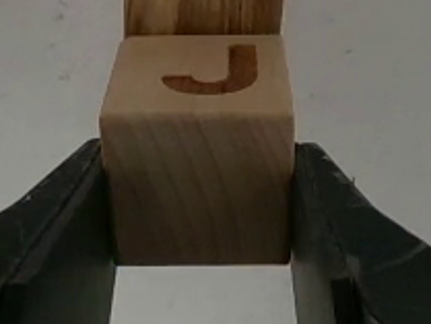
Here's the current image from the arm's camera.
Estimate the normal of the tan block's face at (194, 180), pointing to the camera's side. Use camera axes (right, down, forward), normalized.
(-0.02, 0.52, -0.85)
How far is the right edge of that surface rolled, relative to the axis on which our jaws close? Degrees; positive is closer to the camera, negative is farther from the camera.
0
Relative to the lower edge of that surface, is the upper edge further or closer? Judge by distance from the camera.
Closer.
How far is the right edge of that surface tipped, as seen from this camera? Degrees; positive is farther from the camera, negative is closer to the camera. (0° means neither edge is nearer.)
-3
